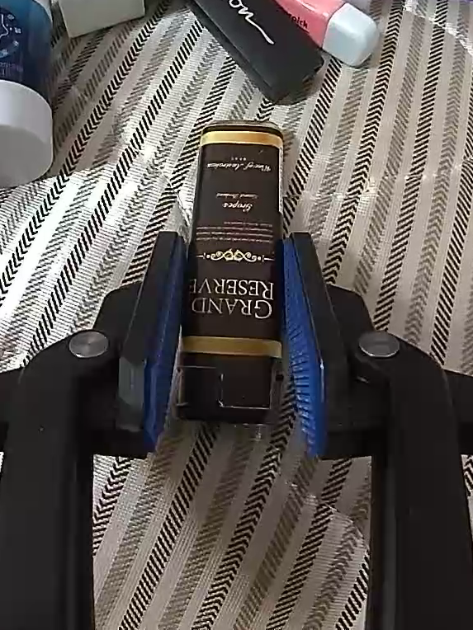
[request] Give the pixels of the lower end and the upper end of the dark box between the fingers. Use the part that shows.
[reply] (226,422) and (241,121)
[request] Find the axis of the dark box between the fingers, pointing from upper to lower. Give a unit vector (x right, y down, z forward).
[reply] x=-0.05, y=0.98, z=-0.18
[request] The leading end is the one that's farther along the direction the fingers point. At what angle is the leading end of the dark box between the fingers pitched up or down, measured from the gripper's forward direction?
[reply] up by 43°
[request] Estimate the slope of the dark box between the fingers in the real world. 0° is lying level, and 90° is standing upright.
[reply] 0°
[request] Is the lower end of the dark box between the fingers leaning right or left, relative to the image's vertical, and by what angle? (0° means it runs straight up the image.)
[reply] left by 3°
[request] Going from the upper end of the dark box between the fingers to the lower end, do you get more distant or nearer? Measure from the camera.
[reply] nearer
